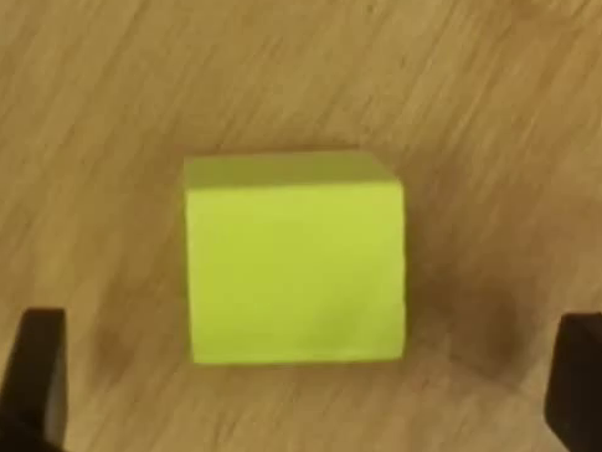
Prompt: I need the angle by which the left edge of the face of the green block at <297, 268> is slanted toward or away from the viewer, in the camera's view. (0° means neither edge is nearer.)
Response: 7 degrees toward

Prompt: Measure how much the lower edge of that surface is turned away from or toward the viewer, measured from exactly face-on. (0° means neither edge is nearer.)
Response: 7 degrees away

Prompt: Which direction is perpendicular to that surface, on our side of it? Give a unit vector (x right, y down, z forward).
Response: [0.13, 0.08, -0.99]

